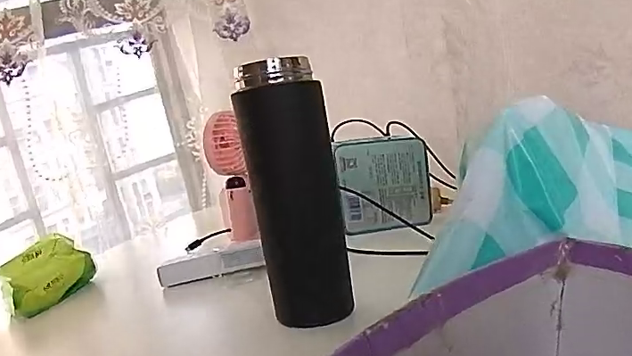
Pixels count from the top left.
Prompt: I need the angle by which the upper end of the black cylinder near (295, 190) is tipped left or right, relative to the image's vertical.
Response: left by 10°

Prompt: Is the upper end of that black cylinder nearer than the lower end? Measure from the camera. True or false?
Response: true

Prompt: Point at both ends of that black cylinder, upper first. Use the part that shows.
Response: (272, 59) and (316, 326)

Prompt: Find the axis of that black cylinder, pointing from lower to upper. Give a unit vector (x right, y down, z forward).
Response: x=-0.13, y=-0.98, z=-0.12

